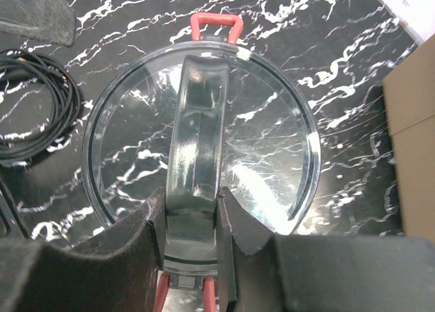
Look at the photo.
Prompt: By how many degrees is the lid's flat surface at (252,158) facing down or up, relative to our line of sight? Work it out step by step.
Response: Normal (right, down, forward): (0.00, -0.23, -0.97)
Result: Up by 13°.

